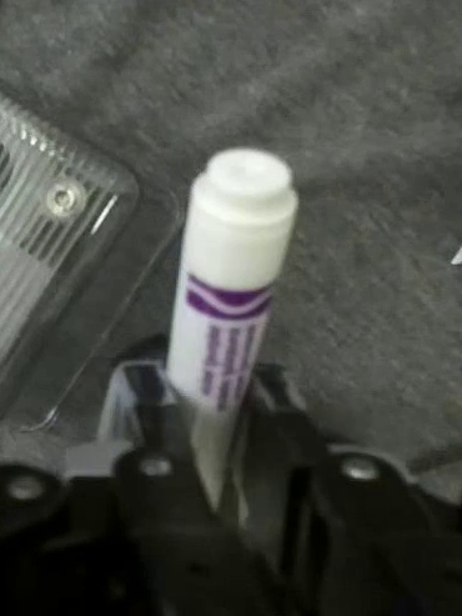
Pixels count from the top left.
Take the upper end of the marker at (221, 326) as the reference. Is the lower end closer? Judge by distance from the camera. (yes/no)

No.

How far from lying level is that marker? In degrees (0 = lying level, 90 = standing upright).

43 deg.

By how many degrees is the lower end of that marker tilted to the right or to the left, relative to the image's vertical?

To the left by 7 deg.

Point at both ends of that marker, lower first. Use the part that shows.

(199, 502) and (244, 148)

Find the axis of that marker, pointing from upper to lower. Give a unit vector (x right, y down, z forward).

(-0.10, 0.73, 0.67)

